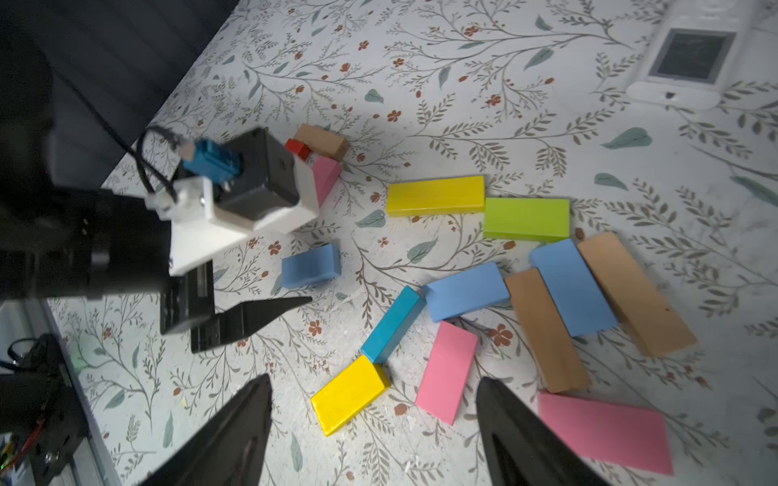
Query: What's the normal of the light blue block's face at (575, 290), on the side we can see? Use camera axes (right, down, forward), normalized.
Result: [-0.30, -0.35, -0.89]
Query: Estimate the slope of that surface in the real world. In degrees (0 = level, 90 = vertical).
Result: 0°
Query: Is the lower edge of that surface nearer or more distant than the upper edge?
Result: nearer
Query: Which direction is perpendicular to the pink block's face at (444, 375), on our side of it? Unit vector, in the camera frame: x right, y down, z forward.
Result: [-0.29, -0.34, -0.89]
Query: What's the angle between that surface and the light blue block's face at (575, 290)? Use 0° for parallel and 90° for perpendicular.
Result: 1°
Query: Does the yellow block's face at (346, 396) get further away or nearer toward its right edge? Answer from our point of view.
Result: nearer
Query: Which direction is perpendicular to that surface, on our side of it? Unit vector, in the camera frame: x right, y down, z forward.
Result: [-0.29, -0.35, -0.89]
